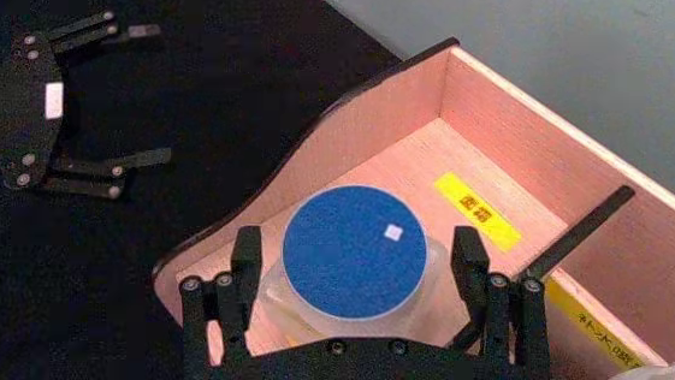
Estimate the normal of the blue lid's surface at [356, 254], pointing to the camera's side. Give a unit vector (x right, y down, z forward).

[-0.05, -0.56, -0.83]

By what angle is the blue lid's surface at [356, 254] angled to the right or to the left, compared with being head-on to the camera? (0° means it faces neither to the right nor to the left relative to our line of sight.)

Left by 1°.

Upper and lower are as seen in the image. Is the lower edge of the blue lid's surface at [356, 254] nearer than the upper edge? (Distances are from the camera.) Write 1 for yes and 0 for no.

1

